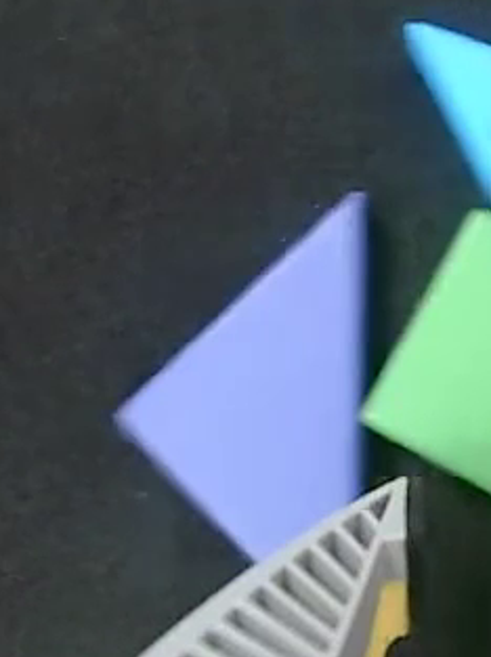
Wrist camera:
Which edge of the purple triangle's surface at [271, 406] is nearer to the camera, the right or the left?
the right edge
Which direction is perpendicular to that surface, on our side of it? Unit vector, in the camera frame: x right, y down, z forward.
(-0.19, -0.11, -0.98)
